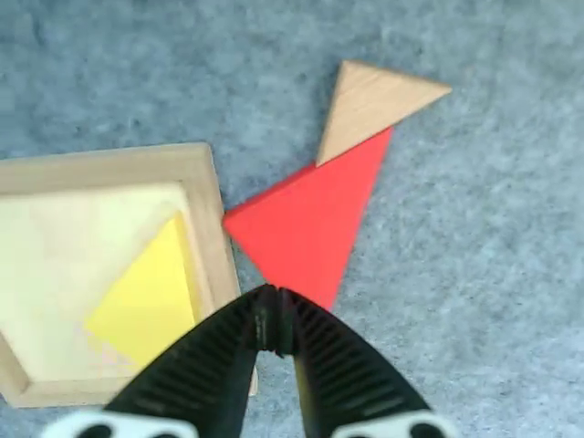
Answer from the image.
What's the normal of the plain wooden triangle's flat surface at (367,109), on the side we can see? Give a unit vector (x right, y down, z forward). [-0.04, 0.51, -0.86]
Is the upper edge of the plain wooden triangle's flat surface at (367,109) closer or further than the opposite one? Closer
